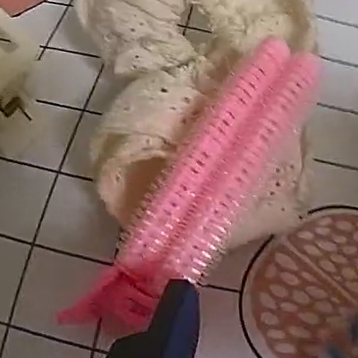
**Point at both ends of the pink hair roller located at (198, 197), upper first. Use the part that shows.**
(304, 48) and (97, 347)

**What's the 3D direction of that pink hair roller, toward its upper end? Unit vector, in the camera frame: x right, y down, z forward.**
[0.58, -0.81, 0.12]

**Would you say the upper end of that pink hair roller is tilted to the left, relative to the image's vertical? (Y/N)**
N

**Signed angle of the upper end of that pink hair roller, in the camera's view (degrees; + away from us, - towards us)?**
8

